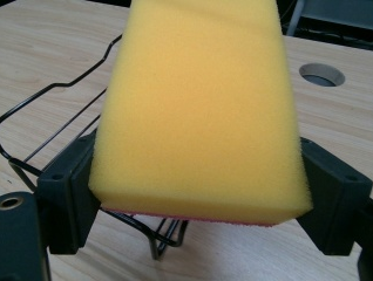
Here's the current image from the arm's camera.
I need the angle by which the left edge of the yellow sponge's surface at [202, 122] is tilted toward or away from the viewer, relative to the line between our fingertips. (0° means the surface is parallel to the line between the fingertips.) 1 degree toward
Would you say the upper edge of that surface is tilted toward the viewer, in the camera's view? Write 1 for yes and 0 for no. 0
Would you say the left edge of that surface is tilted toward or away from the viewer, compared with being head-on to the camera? Toward
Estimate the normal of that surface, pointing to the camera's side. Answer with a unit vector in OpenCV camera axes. x=0.08, y=-0.41, z=-0.91
